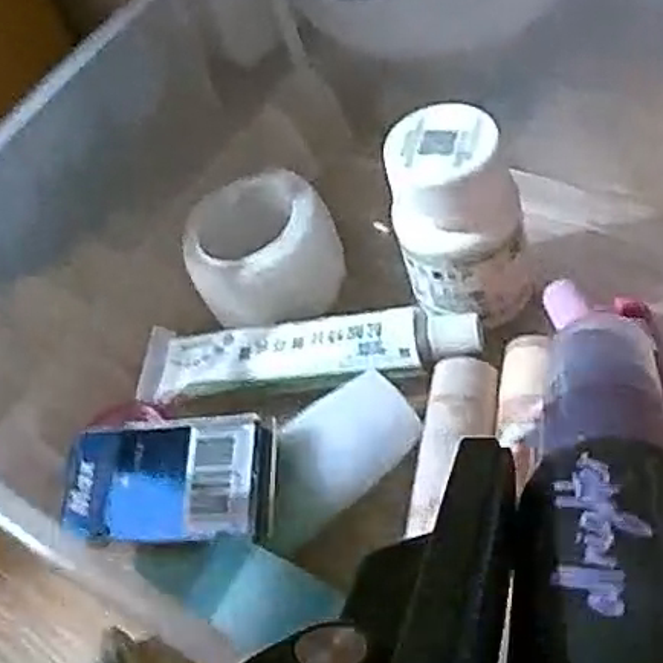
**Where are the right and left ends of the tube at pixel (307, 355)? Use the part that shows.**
(480, 329) and (134, 378)

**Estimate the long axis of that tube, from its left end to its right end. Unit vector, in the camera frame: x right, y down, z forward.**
[0.94, -0.14, -0.31]

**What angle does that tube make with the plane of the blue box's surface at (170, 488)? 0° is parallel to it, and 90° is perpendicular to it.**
1 degree

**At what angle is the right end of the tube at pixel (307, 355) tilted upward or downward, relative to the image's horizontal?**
8 degrees upward

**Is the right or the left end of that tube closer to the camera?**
The right end

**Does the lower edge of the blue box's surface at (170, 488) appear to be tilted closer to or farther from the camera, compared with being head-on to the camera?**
Closer to the camera

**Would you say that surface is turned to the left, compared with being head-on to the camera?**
Yep

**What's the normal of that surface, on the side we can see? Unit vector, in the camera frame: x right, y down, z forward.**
[-0.32, -0.50, -0.80]

